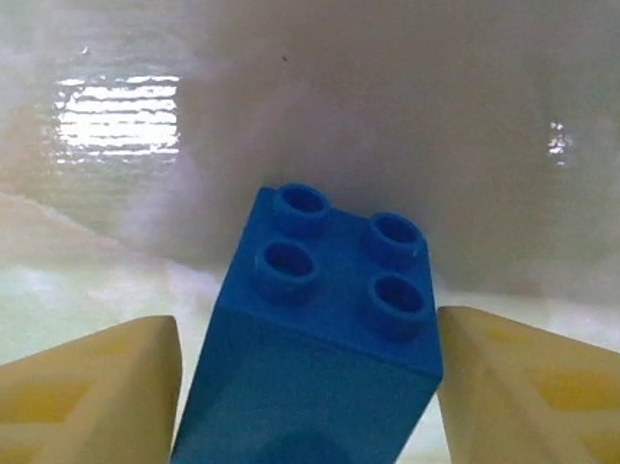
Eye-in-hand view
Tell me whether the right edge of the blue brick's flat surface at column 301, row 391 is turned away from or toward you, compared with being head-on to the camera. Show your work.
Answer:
Normal (right, down, forward): x=-0.11, y=0.56, z=-0.82
Result: toward
